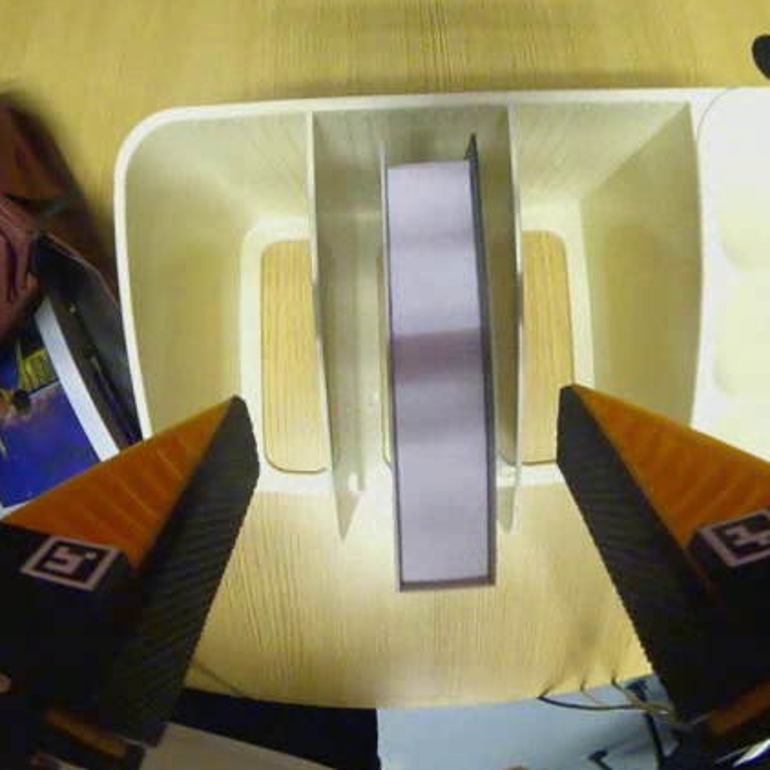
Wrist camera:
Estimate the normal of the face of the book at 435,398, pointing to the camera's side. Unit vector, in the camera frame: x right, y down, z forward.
x=-0.01, y=0.09, z=-1.00
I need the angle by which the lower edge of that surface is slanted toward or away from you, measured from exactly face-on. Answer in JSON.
{"direction": "away", "degrees": 7}
